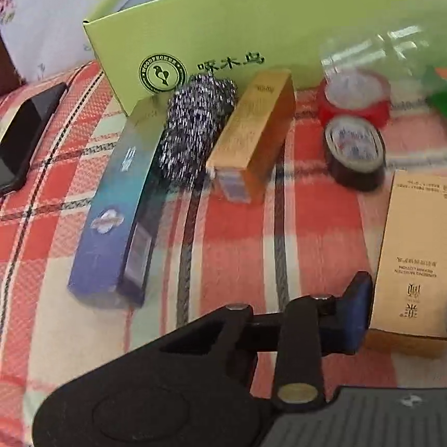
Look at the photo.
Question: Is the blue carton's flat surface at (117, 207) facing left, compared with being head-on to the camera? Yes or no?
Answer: yes

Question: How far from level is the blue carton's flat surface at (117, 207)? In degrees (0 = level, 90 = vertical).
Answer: 2°

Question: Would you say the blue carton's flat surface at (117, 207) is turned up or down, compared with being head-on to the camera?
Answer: up

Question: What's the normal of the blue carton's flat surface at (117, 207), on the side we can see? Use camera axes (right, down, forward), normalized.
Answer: [-0.36, -0.55, -0.75]

